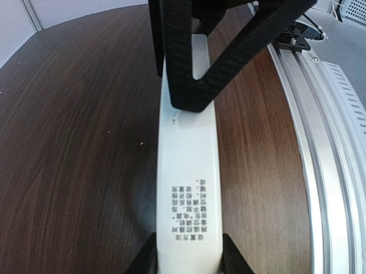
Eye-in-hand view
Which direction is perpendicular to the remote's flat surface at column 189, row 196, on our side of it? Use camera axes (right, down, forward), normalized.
x=-0.04, y=-0.39, z=-0.92

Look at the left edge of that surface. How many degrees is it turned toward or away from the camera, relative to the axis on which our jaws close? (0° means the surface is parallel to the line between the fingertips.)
away from the camera by 1°

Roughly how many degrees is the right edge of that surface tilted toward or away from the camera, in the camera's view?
toward the camera by 1°

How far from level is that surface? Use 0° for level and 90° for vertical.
10°

